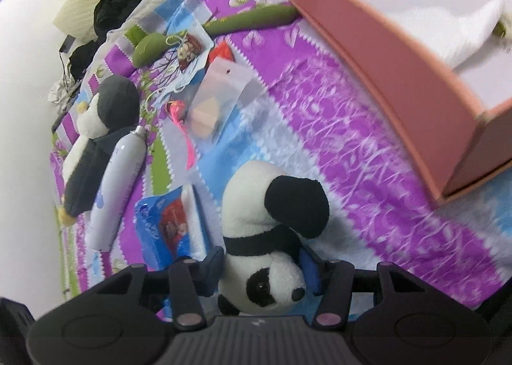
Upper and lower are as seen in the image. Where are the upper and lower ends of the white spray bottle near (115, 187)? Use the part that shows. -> (141, 126) and (95, 250)
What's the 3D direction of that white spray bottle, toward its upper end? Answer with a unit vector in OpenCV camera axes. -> x=0.41, y=-0.91, z=0.08
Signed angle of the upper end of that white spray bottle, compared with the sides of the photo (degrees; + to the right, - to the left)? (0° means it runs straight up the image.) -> 20
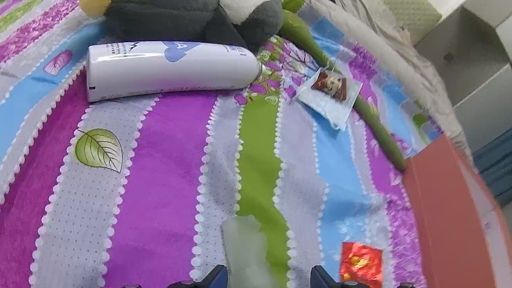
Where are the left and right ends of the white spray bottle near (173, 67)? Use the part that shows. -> (86, 77) and (262, 70)
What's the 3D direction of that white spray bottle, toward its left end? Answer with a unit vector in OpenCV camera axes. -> x=-0.74, y=0.13, z=-0.66
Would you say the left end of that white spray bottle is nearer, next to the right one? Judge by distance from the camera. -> Yes
